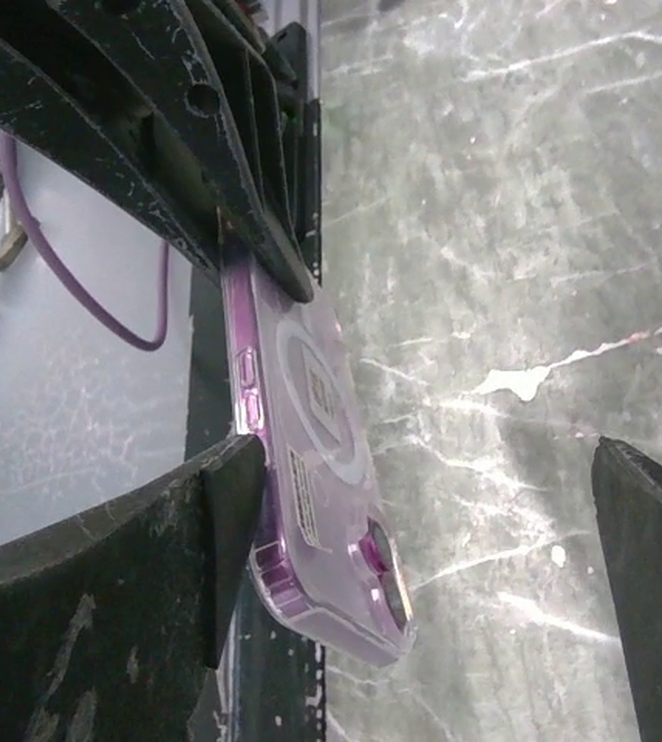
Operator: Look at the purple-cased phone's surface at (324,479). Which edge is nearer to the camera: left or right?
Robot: left
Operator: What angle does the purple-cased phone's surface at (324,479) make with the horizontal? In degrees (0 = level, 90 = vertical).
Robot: 73°
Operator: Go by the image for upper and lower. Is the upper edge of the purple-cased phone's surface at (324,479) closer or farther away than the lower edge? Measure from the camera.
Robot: farther away
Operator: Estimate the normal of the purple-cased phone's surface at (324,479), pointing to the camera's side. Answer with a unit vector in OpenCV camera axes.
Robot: [0.87, -0.41, -0.27]
